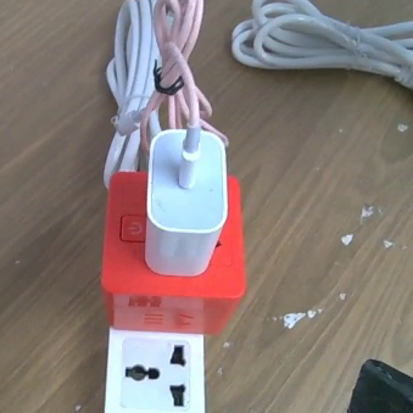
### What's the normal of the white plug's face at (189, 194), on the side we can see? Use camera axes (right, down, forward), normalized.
(0.16, -0.48, -0.86)

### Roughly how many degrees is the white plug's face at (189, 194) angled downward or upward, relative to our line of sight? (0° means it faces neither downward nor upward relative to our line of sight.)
30 degrees up

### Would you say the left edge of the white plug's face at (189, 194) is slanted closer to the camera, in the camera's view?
yes

